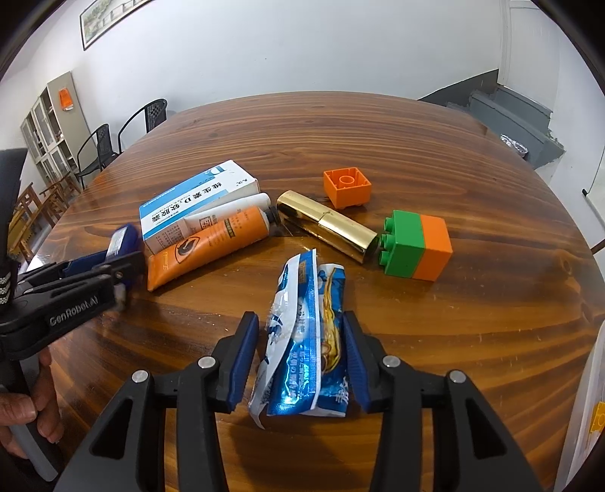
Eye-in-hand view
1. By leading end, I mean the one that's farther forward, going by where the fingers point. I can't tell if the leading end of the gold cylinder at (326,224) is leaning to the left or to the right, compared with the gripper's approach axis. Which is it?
Left
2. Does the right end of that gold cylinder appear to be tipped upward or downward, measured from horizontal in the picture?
Down
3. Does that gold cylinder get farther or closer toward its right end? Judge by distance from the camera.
Closer
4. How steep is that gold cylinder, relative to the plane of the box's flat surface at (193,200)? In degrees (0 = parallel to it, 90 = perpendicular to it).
0 degrees
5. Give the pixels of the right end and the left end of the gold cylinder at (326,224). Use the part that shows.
(373,252) and (277,198)
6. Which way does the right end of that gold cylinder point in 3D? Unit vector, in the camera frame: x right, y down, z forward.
[0.73, 0.48, -0.49]
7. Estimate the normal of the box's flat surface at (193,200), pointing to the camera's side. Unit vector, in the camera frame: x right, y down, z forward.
[-0.06, -0.66, -0.74]
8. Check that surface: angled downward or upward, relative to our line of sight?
Up
